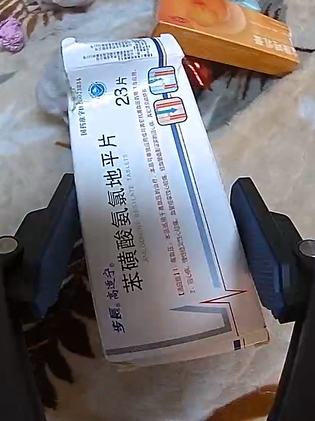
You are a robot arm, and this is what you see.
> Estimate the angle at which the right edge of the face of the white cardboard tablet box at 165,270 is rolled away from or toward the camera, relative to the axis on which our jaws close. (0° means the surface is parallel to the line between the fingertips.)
Toward the camera by 1 degree
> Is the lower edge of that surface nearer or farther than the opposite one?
Nearer
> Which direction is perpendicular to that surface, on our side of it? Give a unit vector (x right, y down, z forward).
x=-0.01, y=-0.32, z=-0.95
